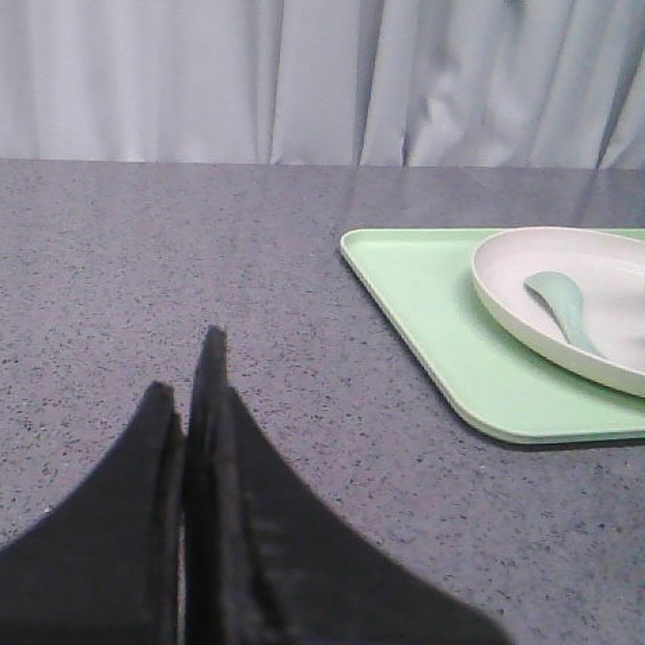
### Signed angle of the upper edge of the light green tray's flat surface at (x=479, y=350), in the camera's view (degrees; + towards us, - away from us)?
-58

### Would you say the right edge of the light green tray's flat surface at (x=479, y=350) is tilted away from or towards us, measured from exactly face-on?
away

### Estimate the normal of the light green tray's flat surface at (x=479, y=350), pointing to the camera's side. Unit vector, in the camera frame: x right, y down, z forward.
(0.16, -0.84, -0.52)

